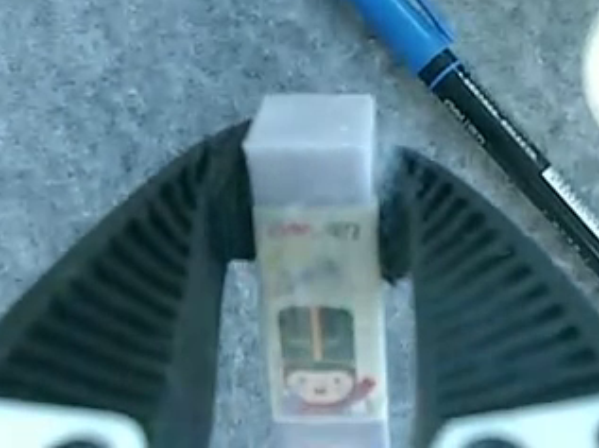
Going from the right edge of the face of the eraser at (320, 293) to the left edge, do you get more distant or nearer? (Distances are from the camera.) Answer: More distant.
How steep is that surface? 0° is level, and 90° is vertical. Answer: 45°.
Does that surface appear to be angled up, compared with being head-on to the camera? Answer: No.
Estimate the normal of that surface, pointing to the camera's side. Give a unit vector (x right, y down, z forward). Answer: (-0.14, 0.55, -0.82)
